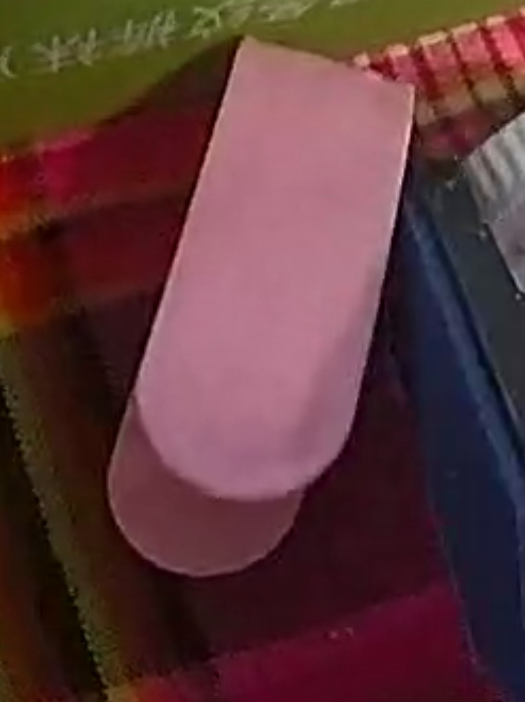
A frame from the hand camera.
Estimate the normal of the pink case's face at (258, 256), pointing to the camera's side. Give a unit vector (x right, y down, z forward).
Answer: (0.12, -0.43, -0.89)
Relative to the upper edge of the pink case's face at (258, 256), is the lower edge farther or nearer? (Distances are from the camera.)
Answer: nearer
